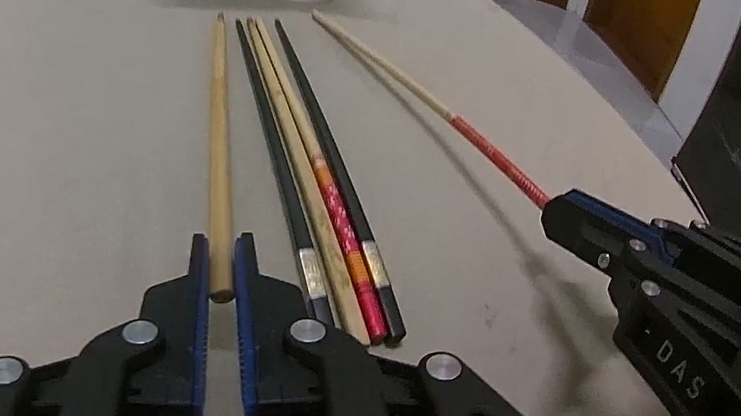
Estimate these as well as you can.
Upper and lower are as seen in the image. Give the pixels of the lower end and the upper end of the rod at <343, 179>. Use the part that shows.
<401, 341> and <274, 20>
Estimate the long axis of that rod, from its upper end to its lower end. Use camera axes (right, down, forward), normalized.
x=0.32, y=0.74, z=-0.59
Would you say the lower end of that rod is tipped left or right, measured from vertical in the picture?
Right.
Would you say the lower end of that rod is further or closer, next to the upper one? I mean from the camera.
Closer.
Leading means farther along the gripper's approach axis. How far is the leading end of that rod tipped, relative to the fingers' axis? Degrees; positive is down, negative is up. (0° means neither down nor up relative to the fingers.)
-23
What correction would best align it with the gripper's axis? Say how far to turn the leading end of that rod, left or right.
Turn it right by 5 degrees.
